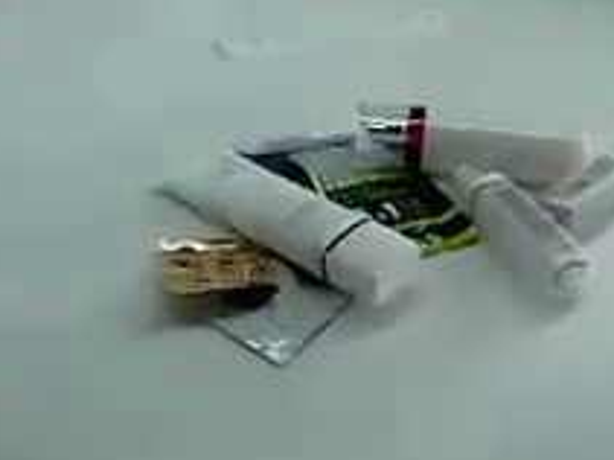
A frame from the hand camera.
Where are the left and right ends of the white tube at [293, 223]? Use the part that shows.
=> [174, 163] and [413, 281]
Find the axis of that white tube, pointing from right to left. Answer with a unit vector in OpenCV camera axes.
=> [-0.70, -0.35, 0.63]
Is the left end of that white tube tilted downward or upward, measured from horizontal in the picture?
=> Up.
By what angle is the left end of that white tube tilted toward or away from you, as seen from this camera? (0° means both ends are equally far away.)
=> Away by 42 degrees.
